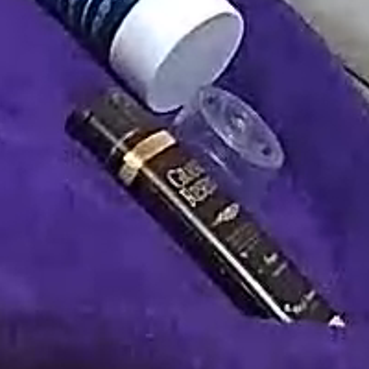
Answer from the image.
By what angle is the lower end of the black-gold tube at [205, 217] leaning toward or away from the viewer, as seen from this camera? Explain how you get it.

Ends: lower [316, 340]; upper [85, 101]
Axis, upper to lower (right, down, forward): [0.73, 0.68, -0.10]
Result: 4° toward.

